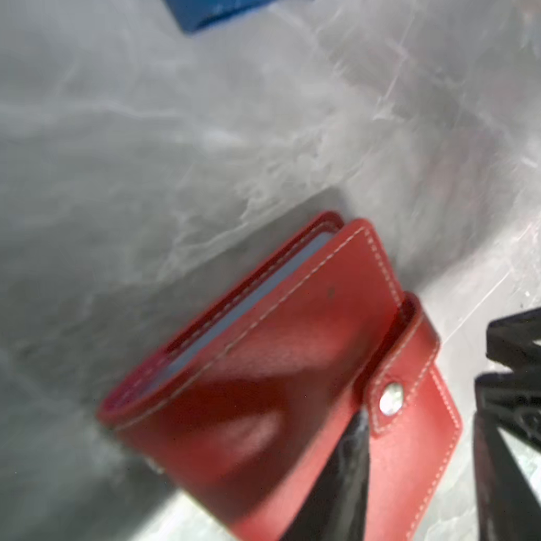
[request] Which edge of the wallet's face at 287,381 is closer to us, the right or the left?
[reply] left
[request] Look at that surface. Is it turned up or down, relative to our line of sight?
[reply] down
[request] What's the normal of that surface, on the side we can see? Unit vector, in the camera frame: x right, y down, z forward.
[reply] (0.40, 0.11, -0.91)
